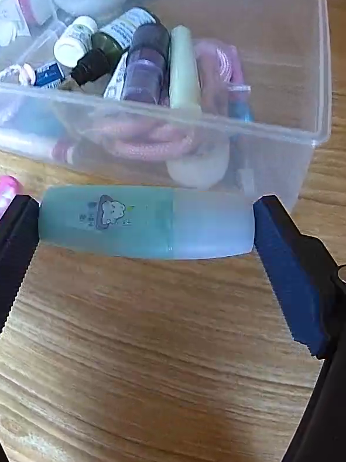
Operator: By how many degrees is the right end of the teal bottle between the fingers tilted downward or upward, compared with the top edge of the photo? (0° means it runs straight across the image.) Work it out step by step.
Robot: Ends: right (254, 225); left (39, 216)
Result: 2 degrees down
